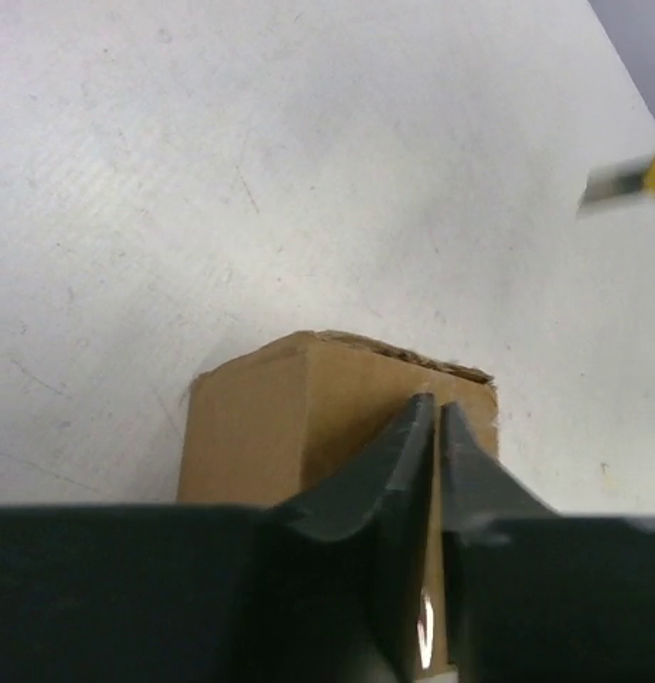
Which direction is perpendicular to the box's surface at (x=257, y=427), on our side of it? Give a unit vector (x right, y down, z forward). [-0.85, -0.19, -0.49]
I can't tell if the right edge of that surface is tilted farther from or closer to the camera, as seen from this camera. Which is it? closer
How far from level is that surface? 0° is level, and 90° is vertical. 87°
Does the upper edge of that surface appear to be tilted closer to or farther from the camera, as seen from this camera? farther
